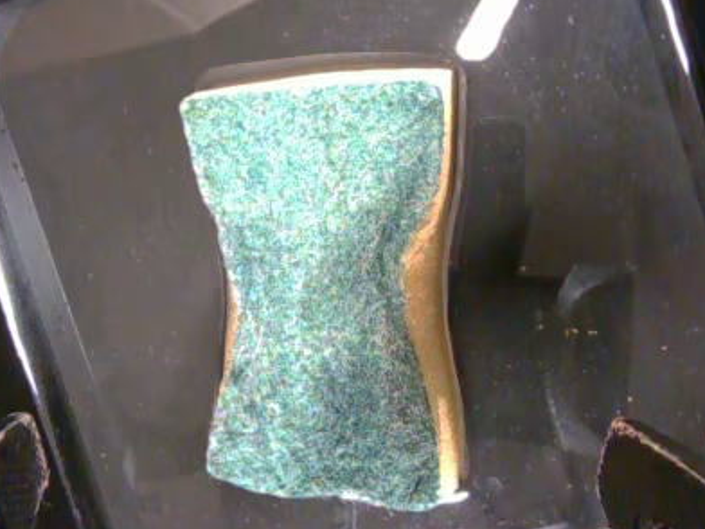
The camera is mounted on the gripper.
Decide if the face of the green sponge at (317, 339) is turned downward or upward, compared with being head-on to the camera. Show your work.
Normal (right, down, forward): [-0.16, 0.16, -0.97]
Result: Down
